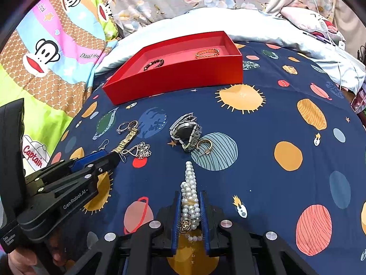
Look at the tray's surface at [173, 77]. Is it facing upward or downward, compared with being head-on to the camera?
Down.
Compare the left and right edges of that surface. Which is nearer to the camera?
Right.
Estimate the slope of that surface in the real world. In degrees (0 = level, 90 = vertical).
90°.
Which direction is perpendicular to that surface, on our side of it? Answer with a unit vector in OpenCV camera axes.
[-0.10, 0.79, -0.61]
